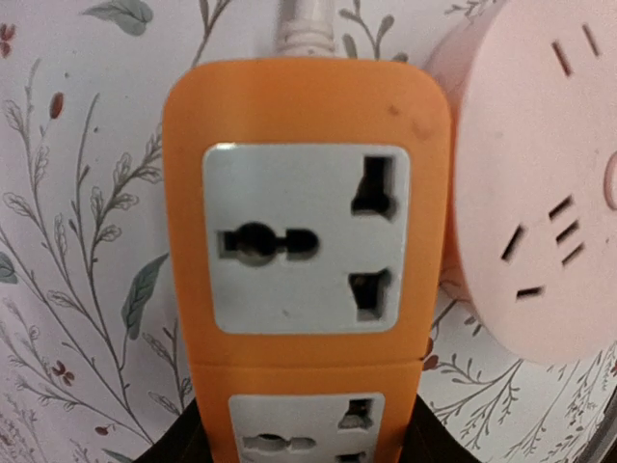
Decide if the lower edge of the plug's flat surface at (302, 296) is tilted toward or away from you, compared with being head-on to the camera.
Away from me.
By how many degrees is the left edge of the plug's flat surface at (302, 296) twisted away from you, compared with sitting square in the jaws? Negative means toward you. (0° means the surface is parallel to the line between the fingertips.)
-1
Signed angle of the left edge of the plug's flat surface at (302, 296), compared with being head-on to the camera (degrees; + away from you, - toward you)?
-1
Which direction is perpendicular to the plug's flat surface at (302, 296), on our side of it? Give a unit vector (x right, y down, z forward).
(0.03, 0.25, -0.97)
